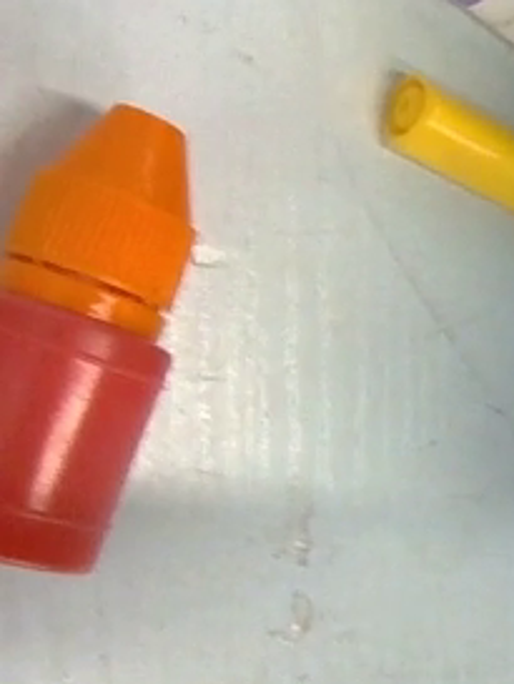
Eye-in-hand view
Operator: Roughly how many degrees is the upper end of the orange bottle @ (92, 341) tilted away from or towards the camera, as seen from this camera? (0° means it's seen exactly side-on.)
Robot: Away from the camera by 11 deg
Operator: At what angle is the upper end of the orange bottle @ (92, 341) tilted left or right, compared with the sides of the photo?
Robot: Right by 11 deg
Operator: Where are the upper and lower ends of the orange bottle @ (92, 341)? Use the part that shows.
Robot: (136, 109) and (47, 569)
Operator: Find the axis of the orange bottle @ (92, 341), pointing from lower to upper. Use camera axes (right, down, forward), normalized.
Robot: x=0.20, y=-0.96, z=0.21
